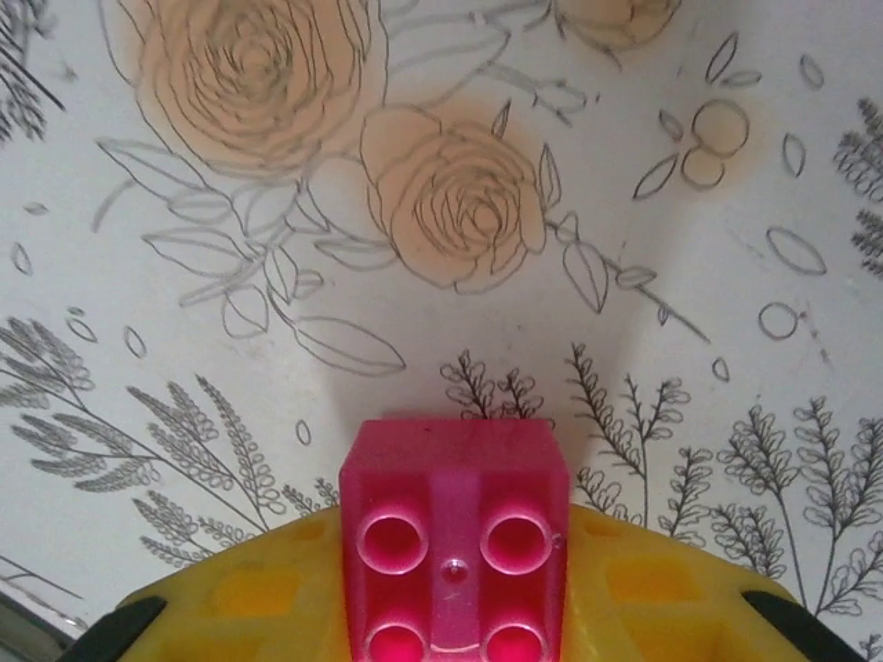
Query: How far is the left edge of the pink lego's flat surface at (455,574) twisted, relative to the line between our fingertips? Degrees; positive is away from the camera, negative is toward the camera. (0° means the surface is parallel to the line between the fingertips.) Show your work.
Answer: Normal (right, down, forward): (-0.01, 0.08, -1.00)
Line between the fingertips: (1.00, -0.02, -0.01)
Result: 0
